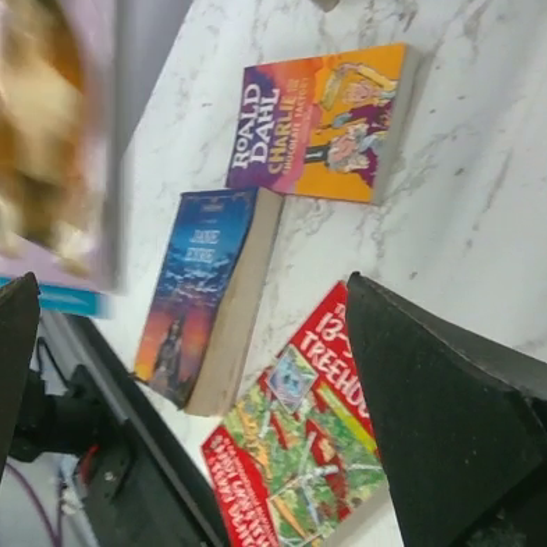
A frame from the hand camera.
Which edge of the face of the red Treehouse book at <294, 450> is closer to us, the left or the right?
Right.
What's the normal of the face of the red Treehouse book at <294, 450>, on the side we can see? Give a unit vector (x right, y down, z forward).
(-0.72, -0.28, -0.63)
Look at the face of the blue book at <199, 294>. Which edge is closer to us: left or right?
Right.
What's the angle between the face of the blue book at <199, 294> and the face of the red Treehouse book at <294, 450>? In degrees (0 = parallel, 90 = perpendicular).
3°.
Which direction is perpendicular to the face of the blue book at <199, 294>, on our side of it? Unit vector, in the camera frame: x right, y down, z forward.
(-0.75, -0.26, -0.61)
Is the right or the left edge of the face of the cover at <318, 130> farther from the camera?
Left.
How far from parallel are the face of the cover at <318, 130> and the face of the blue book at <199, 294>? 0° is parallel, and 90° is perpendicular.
9°.
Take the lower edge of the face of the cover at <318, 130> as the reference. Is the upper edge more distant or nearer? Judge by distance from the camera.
More distant.
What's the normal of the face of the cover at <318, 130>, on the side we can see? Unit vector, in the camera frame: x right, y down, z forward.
(-0.73, -0.12, -0.67)
